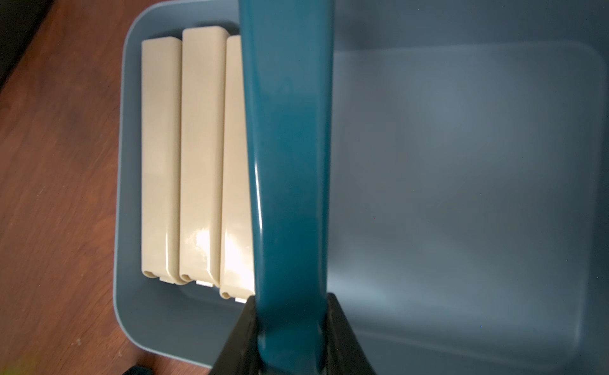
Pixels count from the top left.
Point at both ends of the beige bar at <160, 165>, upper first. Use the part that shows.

<160, 33> and <160, 288>

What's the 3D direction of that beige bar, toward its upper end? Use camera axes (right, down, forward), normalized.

(0.04, -1.00, -0.06)

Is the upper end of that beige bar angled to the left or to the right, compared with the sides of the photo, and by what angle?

0°

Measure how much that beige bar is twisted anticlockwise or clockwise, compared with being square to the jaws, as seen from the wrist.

2° clockwise

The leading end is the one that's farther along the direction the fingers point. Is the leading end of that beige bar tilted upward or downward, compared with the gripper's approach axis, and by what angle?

67° up

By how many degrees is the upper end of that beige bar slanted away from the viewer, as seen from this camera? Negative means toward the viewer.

0

